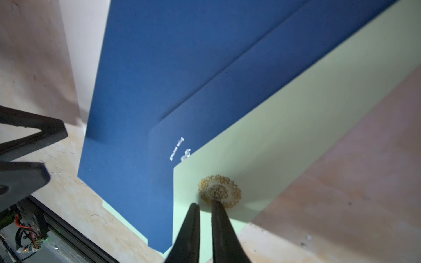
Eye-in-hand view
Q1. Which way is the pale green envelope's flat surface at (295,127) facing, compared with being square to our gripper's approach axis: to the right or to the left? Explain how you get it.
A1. Normal (right, down, forward): [-0.24, 0.39, -0.89]
Fingers: [-0.02, -0.47, 0.88]
Result: Left.

